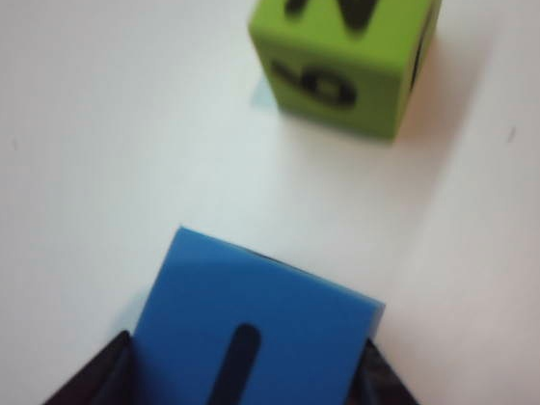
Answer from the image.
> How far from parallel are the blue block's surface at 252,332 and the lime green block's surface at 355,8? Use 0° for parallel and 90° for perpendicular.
1°
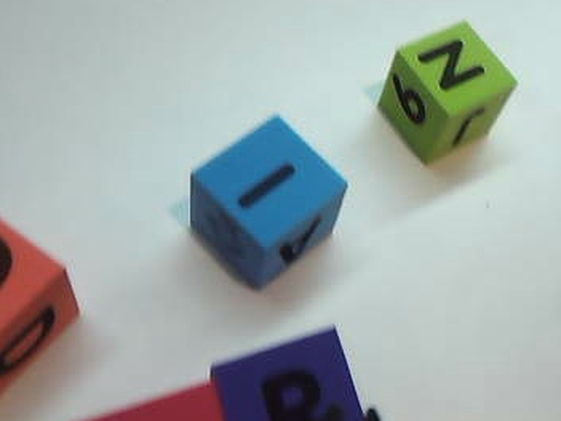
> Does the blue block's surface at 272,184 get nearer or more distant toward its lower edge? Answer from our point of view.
nearer
